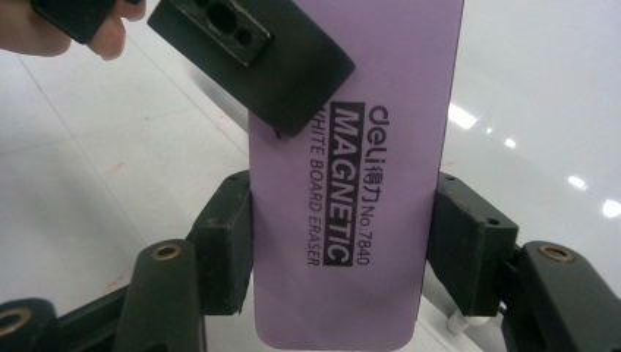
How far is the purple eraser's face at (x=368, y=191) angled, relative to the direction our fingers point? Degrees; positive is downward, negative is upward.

-5

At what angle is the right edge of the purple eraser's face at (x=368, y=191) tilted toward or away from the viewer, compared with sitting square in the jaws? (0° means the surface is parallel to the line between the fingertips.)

Away by 2°.

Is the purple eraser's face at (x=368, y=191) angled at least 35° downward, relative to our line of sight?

No.

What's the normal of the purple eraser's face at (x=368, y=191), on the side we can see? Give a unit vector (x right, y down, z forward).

[0.04, 0.22, -0.98]

